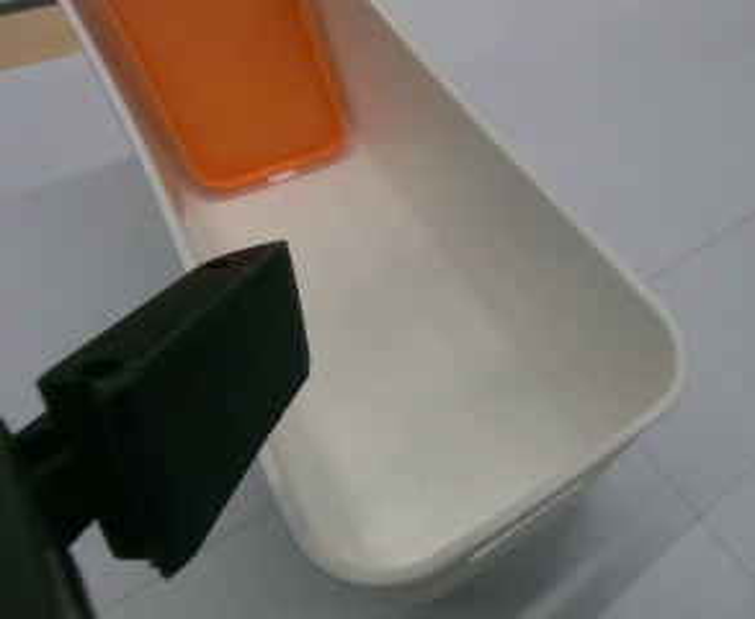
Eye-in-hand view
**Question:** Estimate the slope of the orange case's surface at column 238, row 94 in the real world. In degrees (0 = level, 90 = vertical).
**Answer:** 64 deg

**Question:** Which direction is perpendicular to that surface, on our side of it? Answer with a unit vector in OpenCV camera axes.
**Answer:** (0.29, 0.42, -0.86)

